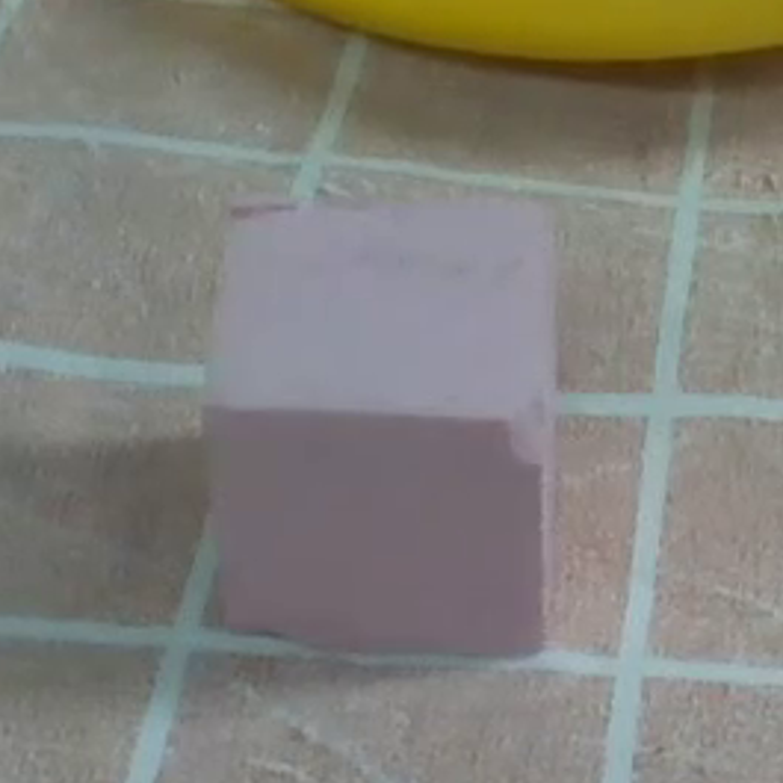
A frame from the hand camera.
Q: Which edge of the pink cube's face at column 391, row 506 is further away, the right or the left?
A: The left edge.
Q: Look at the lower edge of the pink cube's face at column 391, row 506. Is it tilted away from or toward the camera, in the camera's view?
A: Away from the camera.
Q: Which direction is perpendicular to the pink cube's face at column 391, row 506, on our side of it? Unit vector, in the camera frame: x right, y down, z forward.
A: (-0.12, 0.66, -0.75)
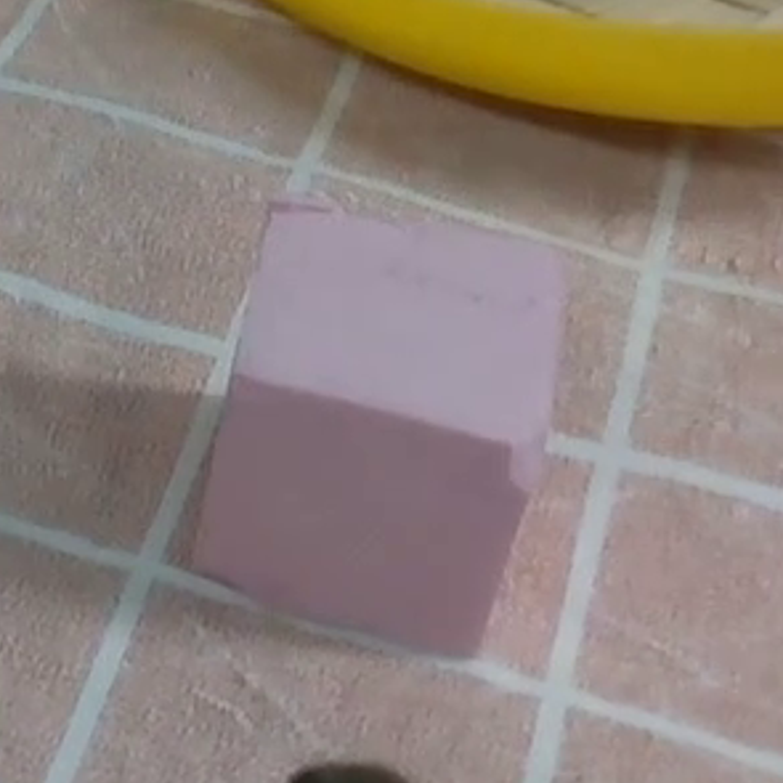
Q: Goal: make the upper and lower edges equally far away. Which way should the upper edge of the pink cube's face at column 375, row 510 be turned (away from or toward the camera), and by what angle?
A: Turn it 42 deg away from the camera.
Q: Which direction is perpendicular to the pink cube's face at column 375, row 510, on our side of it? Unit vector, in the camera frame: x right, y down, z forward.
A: (-0.16, 0.62, -0.77)
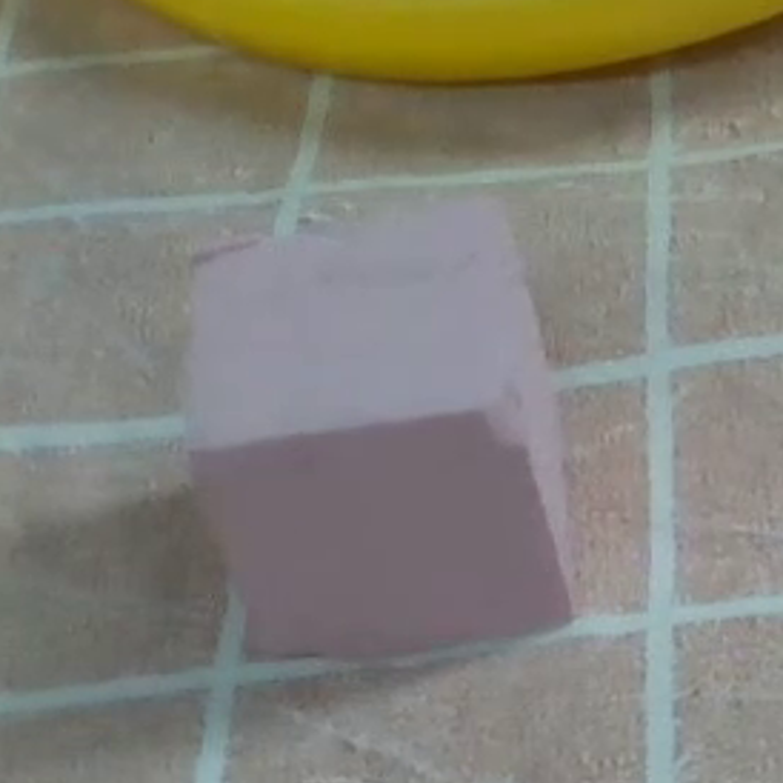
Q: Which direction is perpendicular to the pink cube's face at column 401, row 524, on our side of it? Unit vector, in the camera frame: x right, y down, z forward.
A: (-0.04, 0.67, -0.74)
